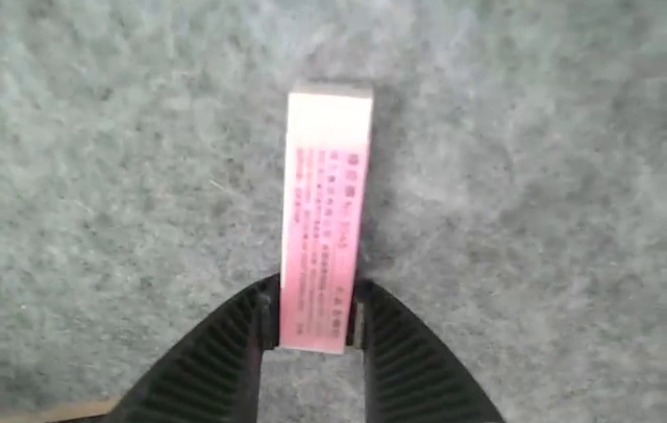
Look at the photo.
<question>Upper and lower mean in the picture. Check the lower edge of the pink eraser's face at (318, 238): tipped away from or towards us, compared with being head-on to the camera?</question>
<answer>Away</answer>
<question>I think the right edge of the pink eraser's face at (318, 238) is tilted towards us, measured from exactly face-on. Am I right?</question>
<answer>Yes</answer>
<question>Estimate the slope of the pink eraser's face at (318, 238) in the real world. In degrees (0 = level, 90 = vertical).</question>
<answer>7 deg</answer>
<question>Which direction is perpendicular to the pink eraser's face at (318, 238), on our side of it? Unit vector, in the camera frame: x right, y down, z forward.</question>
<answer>[-0.13, 0.50, -0.86]</answer>
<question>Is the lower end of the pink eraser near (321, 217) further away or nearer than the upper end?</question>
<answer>Further away</answer>
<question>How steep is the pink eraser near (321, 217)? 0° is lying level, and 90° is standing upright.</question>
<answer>6 deg</answer>
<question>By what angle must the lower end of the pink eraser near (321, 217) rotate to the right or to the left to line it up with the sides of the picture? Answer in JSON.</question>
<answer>{"turn": "right", "degrees": 4}</answer>
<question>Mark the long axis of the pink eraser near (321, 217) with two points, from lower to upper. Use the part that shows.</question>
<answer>(311, 352) and (331, 84)</answer>
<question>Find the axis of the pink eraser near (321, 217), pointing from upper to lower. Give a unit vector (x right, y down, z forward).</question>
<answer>[-0.08, 0.86, 0.51]</answer>
